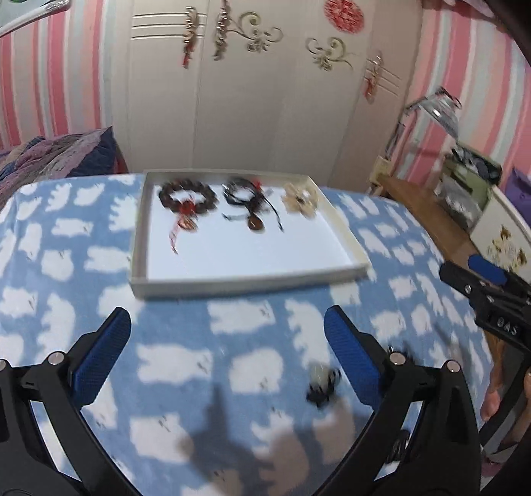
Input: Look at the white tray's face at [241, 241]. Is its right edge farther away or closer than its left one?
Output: Farther away.
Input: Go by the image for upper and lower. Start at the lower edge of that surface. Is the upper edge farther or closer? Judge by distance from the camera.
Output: Farther.
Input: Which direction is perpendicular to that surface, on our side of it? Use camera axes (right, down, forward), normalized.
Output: x=0.26, y=-0.67, z=-0.70
